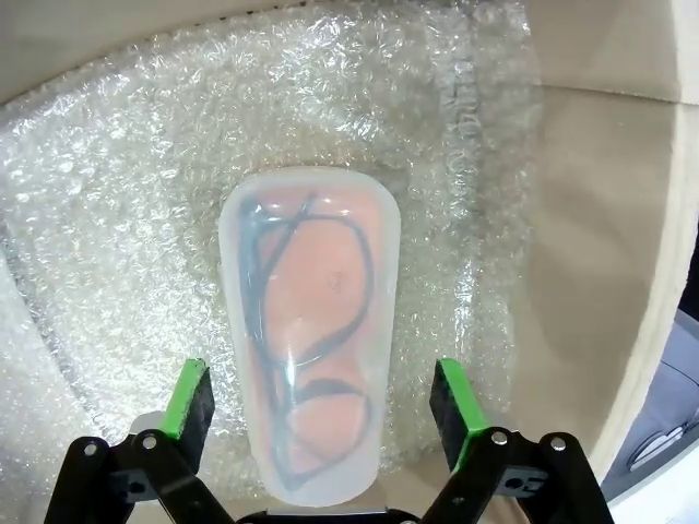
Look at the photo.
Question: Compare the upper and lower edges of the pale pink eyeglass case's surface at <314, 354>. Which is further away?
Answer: the lower edge

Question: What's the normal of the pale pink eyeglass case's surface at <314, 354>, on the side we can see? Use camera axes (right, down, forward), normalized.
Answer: [0.17, 0.38, -0.91]

